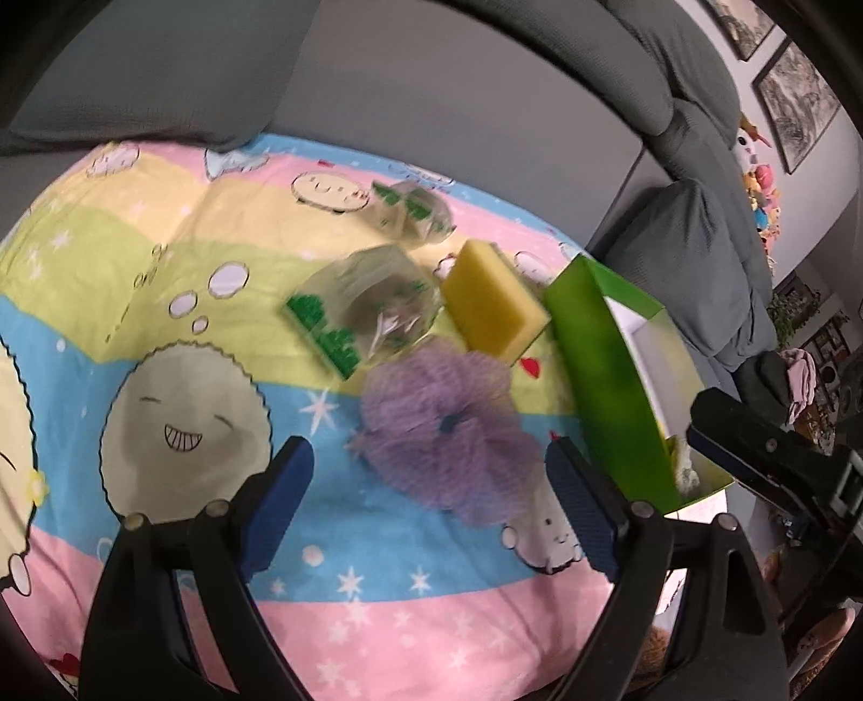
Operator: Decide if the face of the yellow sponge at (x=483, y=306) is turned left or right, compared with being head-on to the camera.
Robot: left
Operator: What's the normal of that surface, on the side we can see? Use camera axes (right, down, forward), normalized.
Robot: (-0.82, 0.10, -0.56)
